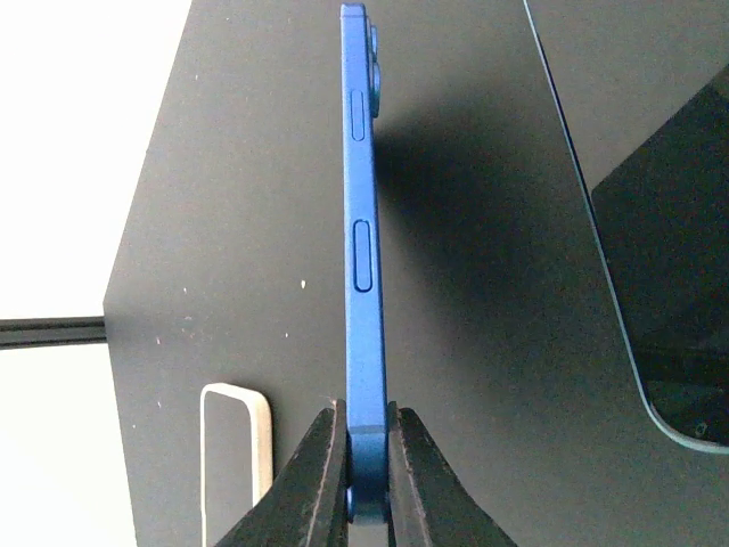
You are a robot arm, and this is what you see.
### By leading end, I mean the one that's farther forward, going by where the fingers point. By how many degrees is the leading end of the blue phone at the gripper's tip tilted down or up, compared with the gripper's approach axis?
40° up

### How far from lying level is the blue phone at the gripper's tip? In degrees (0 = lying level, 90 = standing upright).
14°

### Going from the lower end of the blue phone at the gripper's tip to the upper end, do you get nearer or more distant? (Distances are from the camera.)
more distant

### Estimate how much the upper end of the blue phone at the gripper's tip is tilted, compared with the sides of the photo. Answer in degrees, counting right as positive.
-1

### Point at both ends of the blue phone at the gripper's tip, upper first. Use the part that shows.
<358, 4> and <369, 522>

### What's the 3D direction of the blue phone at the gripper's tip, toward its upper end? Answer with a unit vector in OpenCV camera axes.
x=-0.02, y=-0.91, z=0.42

